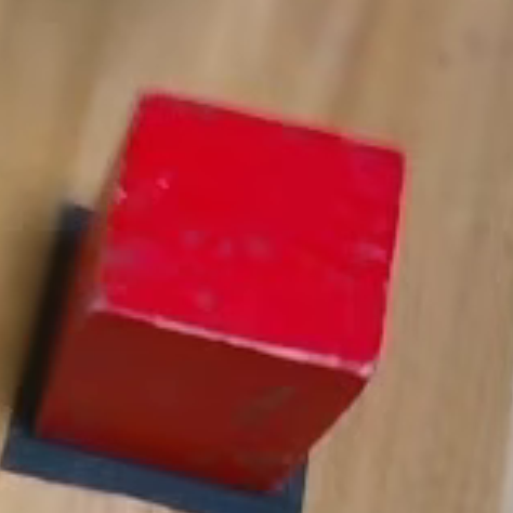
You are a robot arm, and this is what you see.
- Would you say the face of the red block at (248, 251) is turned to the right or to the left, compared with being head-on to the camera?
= Right
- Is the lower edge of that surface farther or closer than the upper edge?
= Closer
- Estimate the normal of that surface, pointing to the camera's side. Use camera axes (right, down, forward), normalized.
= x=0.25, y=-0.51, z=-0.82
